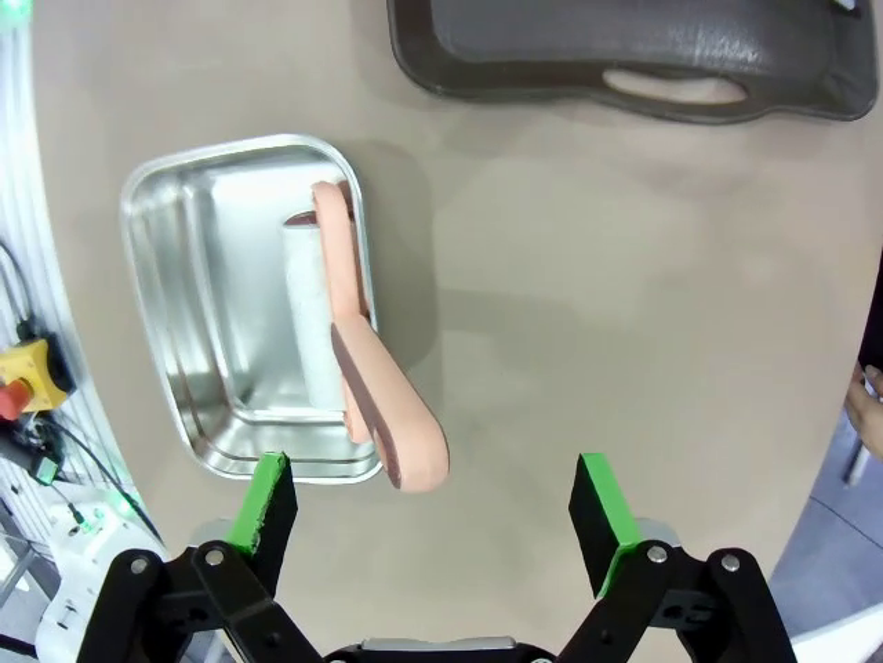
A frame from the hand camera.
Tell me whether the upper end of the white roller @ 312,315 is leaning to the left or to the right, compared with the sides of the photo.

To the left

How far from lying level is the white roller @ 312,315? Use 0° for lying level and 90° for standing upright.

1 degree

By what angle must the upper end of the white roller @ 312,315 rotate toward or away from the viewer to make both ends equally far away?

Turn it away from the viewer by 21 degrees

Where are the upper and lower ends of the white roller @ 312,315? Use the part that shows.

296,217 and 330,413

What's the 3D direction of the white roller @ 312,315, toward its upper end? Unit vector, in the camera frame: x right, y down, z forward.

[-0.06, -0.91, -0.40]

